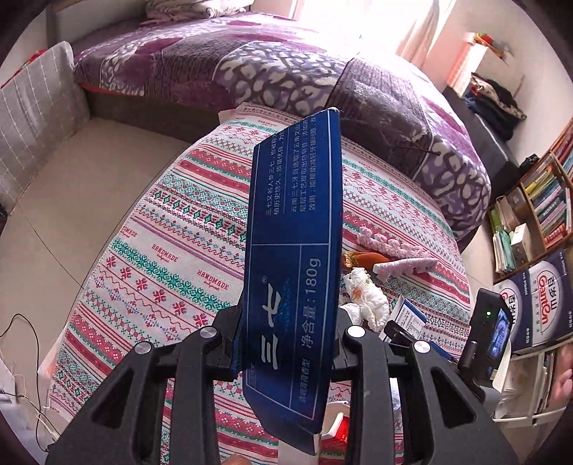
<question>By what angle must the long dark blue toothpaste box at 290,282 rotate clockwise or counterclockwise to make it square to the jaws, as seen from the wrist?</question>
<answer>Turn it counterclockwise by 1°</answer>
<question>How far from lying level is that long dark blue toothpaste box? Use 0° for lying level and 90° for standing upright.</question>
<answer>20°</answer>
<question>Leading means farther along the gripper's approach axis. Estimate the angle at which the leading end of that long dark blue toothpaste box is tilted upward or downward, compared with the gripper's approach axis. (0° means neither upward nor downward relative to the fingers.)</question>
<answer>Upward by 68°</answer>
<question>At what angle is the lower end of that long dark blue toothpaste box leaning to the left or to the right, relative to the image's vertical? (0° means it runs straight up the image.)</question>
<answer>To the left by 2°</answer>
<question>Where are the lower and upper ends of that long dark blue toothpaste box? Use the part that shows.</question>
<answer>282,453 and 293,106</answer>
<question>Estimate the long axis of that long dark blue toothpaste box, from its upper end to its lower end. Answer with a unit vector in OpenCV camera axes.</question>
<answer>(-0.03, 0.99, -0.13)</answer>
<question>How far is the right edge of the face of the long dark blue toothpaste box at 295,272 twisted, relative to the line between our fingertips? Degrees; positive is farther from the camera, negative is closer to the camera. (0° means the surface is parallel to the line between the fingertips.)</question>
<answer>-41</answer>
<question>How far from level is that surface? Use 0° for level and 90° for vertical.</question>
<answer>54°</answer>
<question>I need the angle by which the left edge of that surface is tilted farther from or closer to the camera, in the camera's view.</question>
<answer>Farther from the camera by 37°</answer>
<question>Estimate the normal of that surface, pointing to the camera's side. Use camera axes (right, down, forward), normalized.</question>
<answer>(-0.63, -0.12, -0.77)</answer>
